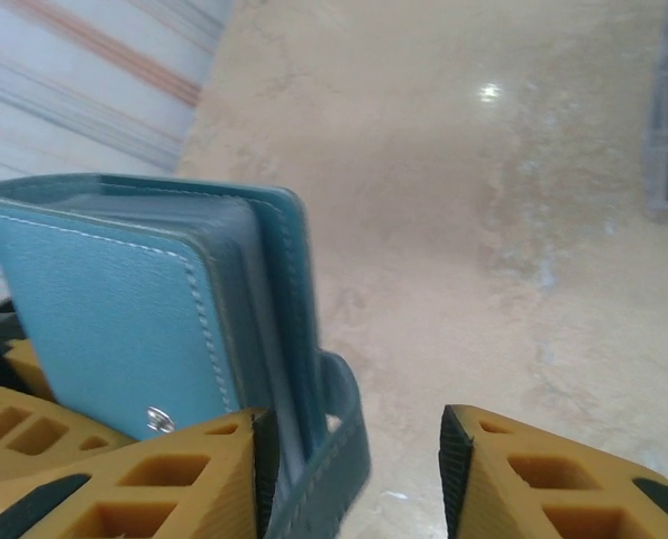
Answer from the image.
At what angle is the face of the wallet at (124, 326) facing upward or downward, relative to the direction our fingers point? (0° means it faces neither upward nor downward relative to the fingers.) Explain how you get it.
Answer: Normal (right, down, forward): [-0.44, 0.46, -0.77]
Fingers: [0.06, -0.46, 0.89]
Result: 3° downward
